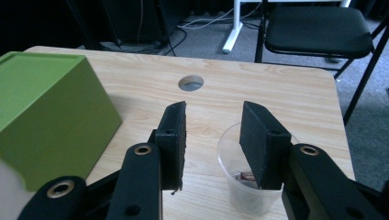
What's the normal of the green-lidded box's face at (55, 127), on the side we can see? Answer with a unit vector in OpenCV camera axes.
(0.96, 0.10, -0.26)

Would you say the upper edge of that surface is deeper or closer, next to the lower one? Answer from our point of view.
Closer.

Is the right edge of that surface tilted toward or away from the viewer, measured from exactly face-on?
Away.

